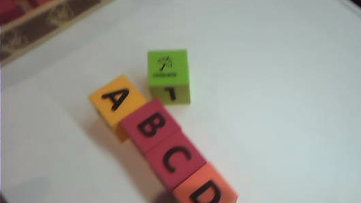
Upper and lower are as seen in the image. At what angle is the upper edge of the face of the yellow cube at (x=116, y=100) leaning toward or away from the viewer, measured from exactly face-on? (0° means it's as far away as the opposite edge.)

Away by 31°

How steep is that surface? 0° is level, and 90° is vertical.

0°

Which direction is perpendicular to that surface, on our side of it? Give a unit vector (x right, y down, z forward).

(-0.07, -0.50, -0.86)

